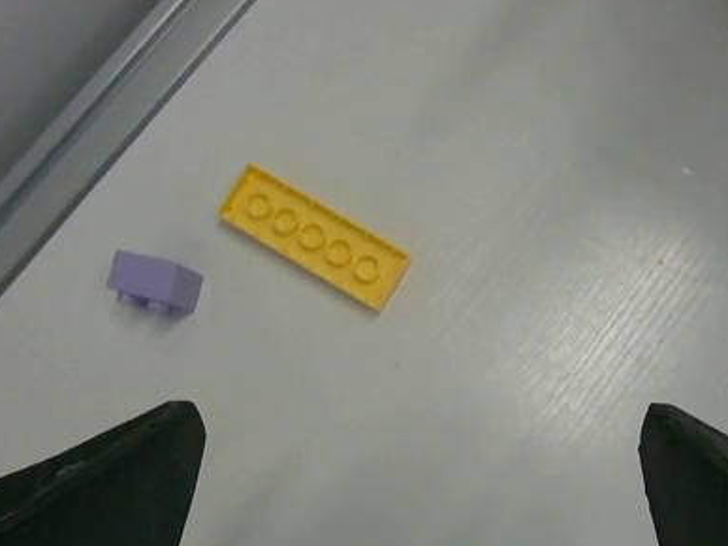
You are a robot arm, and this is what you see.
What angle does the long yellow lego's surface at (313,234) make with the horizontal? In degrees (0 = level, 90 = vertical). 2 degrees
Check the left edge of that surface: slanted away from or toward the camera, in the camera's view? Away
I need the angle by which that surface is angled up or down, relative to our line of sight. Up by 14 degrees
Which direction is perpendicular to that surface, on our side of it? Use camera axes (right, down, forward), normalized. [-0.16, -0.19, -0.97]
